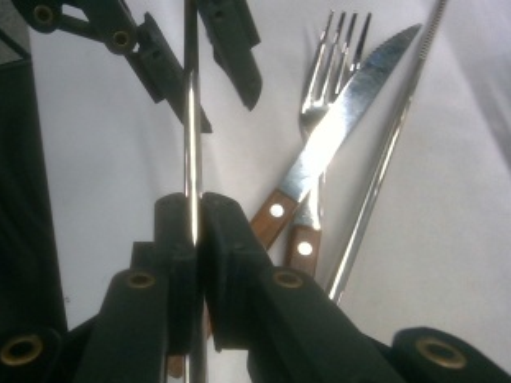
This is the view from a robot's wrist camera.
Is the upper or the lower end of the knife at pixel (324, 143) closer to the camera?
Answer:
lower
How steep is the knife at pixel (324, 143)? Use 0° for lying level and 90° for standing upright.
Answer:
2°
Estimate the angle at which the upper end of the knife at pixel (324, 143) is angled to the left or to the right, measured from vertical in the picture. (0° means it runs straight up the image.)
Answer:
35° right
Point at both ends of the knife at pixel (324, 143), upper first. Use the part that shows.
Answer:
(409, 21) and (256, 240)
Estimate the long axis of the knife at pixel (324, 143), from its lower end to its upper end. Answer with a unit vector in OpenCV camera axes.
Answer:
x=0.55, y=-0.79, z=0.26
